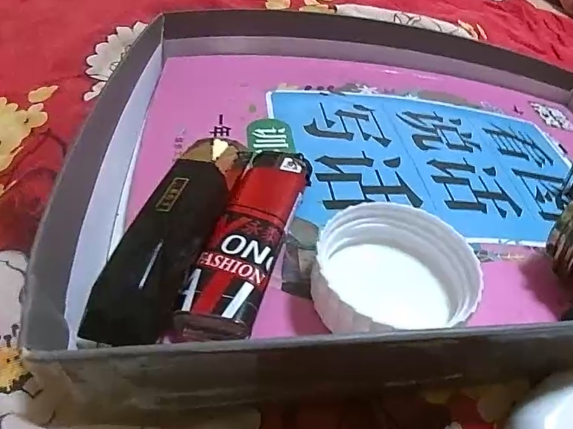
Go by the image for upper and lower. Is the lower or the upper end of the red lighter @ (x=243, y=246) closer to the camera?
the lower end
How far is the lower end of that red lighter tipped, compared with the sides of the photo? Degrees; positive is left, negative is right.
22
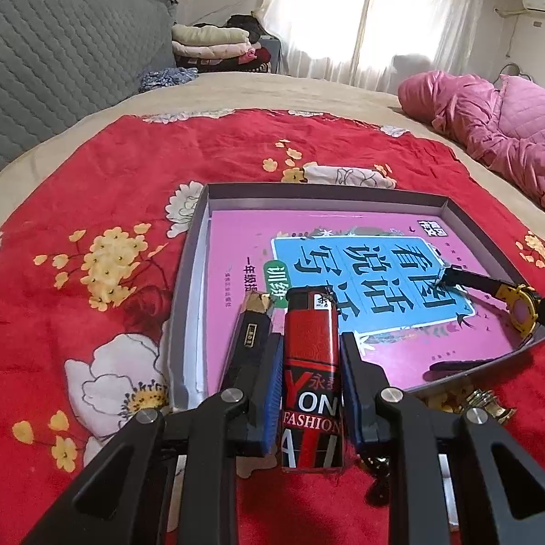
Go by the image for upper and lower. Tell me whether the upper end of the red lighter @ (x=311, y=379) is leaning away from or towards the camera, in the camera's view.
away
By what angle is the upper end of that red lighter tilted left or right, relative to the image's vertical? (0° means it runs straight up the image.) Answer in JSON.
{"direction": "left", "degrees": 1}
